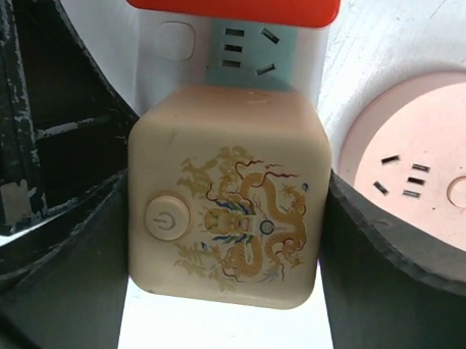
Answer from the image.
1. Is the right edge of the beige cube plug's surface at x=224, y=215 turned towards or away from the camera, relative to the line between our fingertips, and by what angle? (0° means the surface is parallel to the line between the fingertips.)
Towards by 3 degrees
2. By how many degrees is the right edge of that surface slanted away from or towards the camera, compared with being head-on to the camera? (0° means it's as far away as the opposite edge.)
Towards by 5 degrees
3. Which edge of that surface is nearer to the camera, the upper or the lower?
Upper
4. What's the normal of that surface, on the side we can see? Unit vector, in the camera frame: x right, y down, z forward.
(-0.06, 0.32, -0.95)
